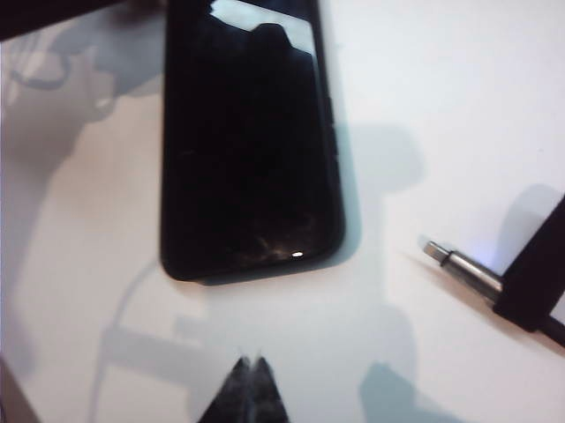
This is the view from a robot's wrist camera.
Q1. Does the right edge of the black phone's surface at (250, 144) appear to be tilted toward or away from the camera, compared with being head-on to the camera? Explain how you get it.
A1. Normal (right, down, forward): [-0.40, -0.24, -0.88]
Result: Toward the camera

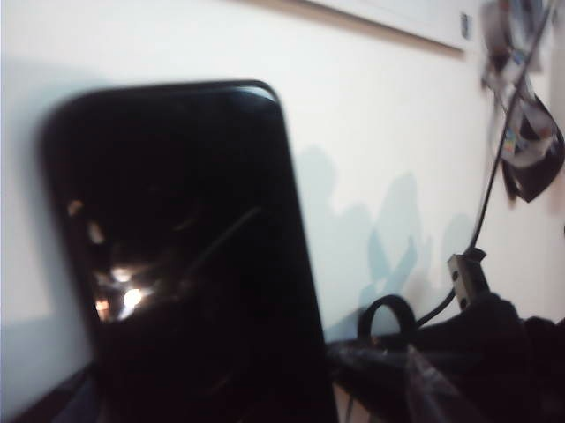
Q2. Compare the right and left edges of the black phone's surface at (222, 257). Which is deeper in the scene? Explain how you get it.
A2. Normal (right, down, forward): [0.75, 0.00, -0.66]
Result: The right edge

